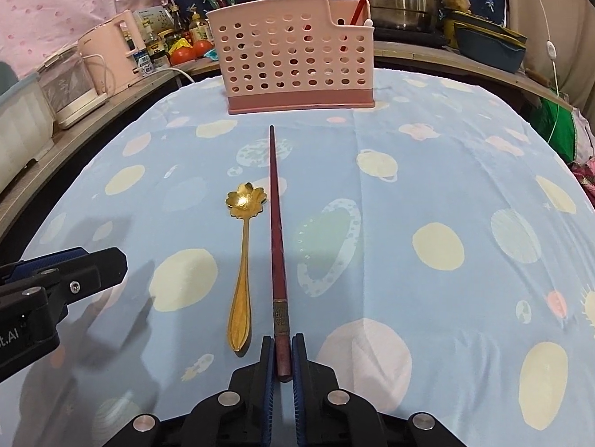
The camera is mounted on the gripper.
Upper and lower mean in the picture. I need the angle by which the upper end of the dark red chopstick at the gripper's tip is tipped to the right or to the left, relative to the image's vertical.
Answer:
3 deg left
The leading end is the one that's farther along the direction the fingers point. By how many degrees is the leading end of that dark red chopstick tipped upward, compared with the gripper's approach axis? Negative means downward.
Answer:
40
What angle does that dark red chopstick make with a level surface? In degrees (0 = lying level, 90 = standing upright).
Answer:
1 deg
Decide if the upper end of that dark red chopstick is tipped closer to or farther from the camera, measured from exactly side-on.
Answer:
Farther
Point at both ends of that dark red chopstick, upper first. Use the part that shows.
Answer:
271,125 and 284,382
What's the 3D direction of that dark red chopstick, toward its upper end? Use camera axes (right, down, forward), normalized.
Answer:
[-0.08, -0.69, 0.72]
